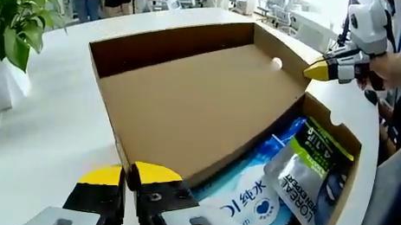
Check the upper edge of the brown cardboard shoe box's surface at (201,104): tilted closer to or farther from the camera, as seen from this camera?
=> Farther
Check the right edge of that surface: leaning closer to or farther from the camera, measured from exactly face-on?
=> Farther
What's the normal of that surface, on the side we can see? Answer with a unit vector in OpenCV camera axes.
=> [0.29, -0.56, -0.78]
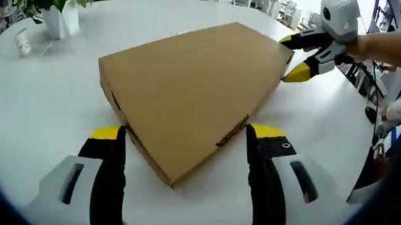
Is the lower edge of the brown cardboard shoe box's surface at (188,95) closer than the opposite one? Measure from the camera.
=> Yes
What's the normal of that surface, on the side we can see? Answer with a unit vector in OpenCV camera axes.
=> [0.17, -0.55, -0.82]
